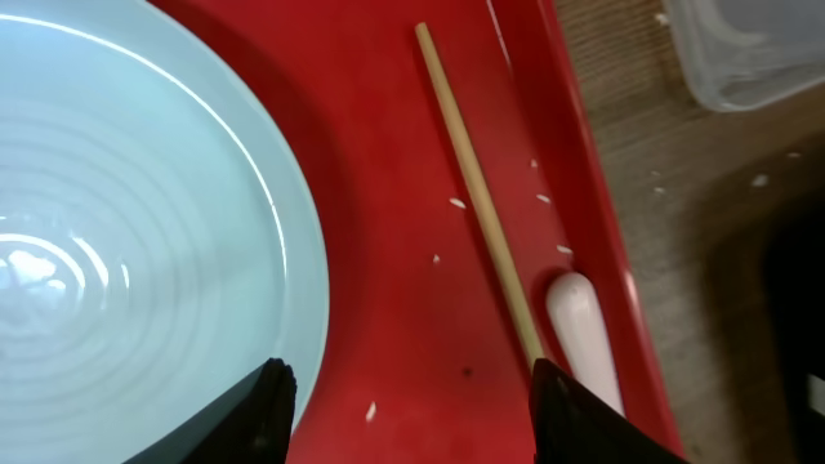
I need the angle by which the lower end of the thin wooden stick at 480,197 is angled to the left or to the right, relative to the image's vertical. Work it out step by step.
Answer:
Ends: lower 539,366; upper 418,24
Result: 19° right
